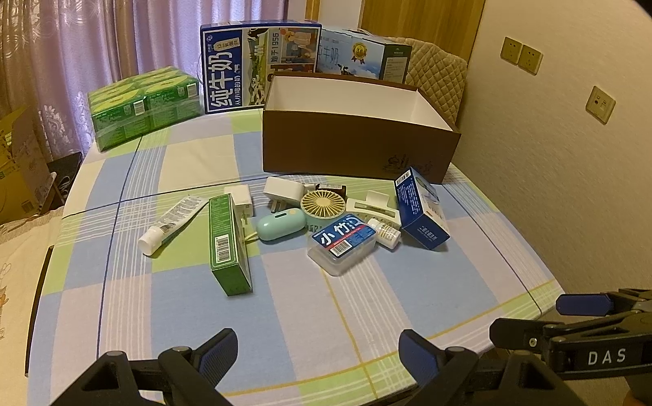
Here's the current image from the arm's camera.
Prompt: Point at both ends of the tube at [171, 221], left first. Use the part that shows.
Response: [140, 250] and [203, 194]

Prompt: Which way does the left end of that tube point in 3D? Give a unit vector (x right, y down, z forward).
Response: x=-0.20, y=0.42, z=-0.89

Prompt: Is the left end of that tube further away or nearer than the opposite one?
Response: Nearer.

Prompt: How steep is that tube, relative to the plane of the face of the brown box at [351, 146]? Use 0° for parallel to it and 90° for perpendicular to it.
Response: 68 degrees.

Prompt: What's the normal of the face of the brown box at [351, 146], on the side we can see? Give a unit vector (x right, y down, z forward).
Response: x=0.07, y=0.65, z=-0.76

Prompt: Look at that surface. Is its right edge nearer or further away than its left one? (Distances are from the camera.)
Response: Further away.

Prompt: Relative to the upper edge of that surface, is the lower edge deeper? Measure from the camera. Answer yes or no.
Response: Yes.

